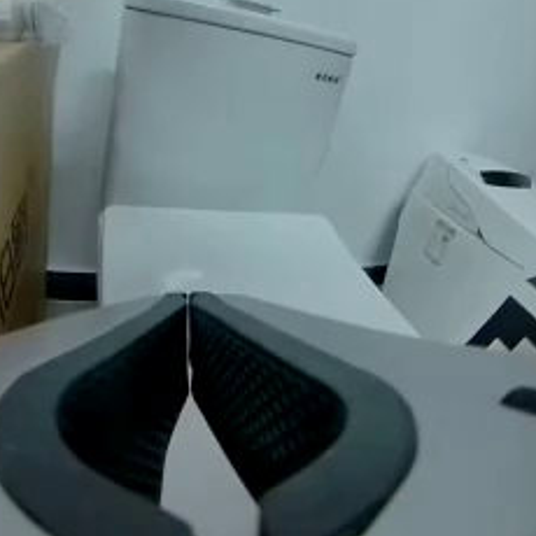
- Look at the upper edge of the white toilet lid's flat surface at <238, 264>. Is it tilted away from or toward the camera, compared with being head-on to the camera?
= away from the camera
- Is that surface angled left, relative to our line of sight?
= nope
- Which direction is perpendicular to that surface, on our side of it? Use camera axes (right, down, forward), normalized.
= [0.34, -0.66, -0.66]
